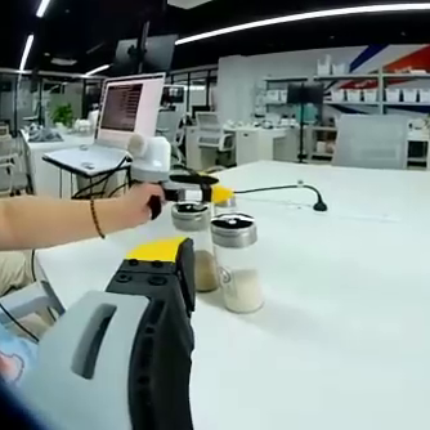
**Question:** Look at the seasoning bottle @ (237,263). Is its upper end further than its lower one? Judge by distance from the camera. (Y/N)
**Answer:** N

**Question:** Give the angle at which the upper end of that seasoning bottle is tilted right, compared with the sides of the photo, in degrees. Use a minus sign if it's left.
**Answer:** -10

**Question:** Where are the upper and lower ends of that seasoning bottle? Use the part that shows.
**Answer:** (229,214) and (247,311)

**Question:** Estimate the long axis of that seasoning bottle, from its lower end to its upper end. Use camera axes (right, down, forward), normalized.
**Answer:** (-0.10, -0.94, -0.34)

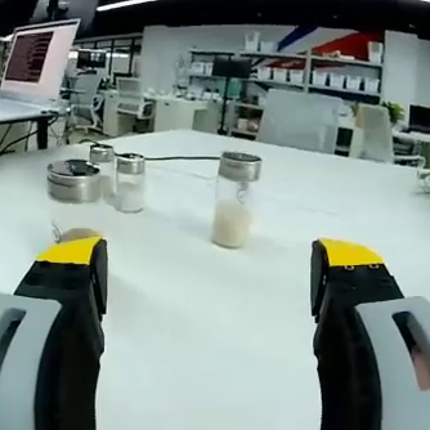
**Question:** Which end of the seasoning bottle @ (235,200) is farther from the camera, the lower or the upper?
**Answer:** Lower

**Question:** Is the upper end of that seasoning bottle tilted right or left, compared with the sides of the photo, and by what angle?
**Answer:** 6° right

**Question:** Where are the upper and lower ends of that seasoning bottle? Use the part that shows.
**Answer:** (239,153) and (230,247)

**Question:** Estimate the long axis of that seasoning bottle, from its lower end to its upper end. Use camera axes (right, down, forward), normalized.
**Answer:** (0.07, -0.88, -0.46)

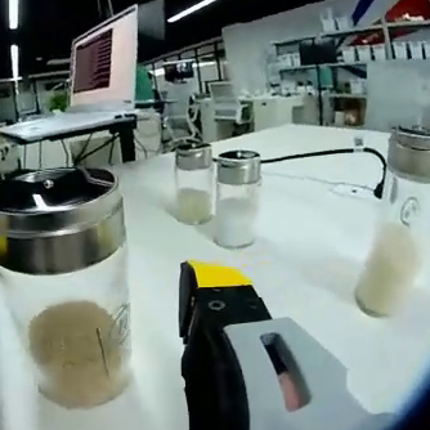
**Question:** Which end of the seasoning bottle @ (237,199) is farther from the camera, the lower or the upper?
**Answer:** Lower

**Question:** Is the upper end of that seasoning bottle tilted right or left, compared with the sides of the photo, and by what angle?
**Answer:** 6° right

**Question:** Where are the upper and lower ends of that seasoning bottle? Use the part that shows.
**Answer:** (240,151) and (230,248)

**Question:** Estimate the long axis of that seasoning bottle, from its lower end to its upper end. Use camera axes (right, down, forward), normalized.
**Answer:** (0.07, -0.92, -0.38)

